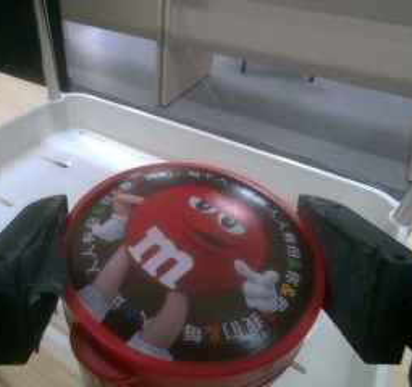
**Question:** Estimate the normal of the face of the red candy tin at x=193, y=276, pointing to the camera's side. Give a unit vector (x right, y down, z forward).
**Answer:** [0.16, -0.69, -0.71]

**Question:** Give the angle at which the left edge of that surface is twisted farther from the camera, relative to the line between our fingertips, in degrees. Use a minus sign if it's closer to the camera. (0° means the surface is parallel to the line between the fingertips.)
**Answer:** -2

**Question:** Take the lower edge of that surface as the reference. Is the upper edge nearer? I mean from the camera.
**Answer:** no

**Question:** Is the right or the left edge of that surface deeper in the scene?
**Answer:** the right edge

